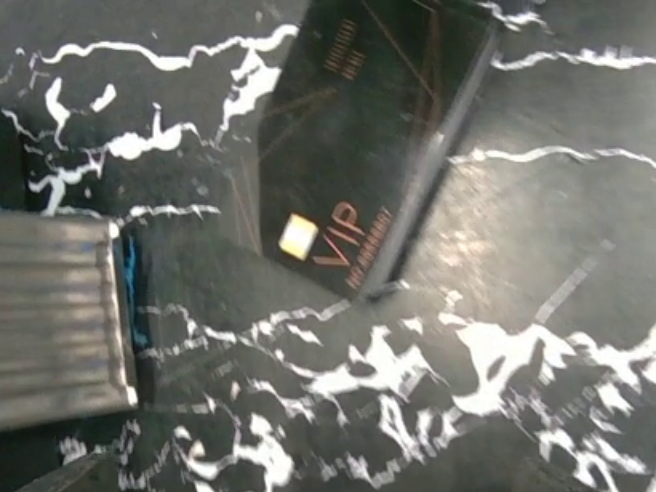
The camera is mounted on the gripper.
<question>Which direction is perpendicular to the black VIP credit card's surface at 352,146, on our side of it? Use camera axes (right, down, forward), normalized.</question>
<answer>x=-0.30, y=-0.09, z=-0.95</answer>
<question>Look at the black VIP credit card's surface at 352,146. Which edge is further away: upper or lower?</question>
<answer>Upper.</answer>
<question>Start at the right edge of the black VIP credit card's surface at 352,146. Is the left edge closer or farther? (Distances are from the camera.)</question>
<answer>Farther.</answer>
